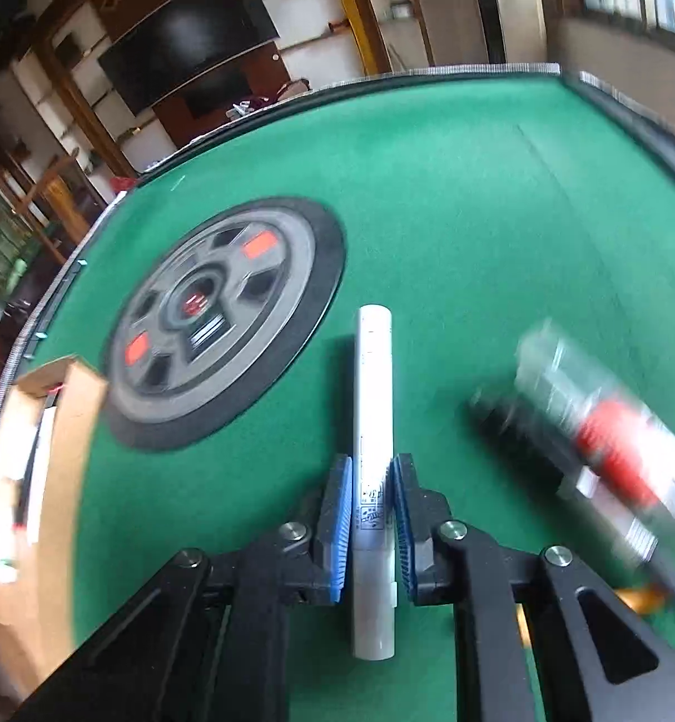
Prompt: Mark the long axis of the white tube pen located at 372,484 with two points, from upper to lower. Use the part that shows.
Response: 373,304 and 371,660

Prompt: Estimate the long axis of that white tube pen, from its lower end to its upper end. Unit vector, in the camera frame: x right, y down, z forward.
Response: (0.05, -0.89, 0.46)

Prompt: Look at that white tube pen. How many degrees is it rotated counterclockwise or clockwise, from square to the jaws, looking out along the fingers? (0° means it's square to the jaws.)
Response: 0 degrees

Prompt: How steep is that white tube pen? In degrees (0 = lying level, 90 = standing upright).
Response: 3 degrees

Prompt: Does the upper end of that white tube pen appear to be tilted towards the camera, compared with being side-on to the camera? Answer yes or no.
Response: No

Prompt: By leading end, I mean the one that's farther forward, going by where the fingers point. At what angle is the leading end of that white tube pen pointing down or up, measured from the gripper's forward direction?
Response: Up by 50 degrees

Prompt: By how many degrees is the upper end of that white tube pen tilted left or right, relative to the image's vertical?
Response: 0 degrees

